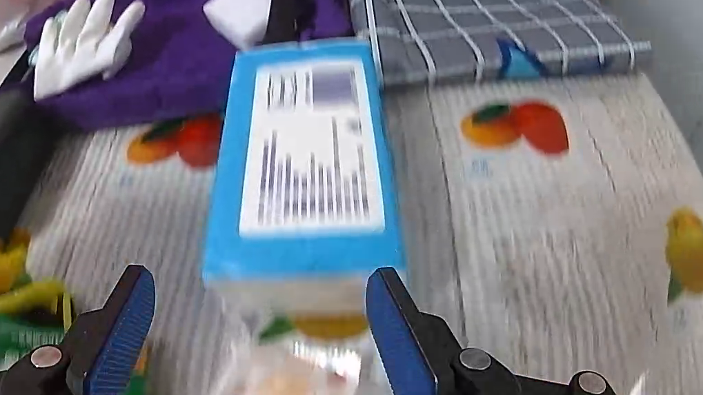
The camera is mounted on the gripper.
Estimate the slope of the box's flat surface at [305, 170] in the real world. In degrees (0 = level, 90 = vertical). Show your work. Normal (right, down, forward): (-0.03, -0.54, -0.84)
Up: (-0.03, -0.56, -0.83)
Result: 1 deg
